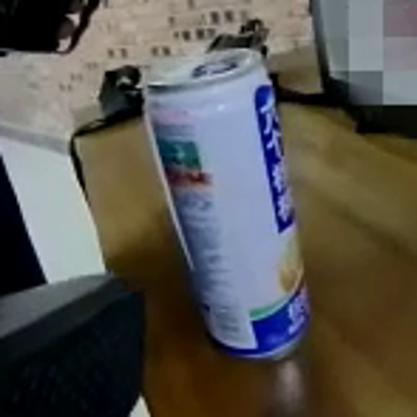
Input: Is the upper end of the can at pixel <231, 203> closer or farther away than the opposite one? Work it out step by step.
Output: Ends: upper <200, 53>; lower <270, 360>
Axis, lower to upper (right, down, forward): [-0.22, -0.86, -0.47]
Result: Closer
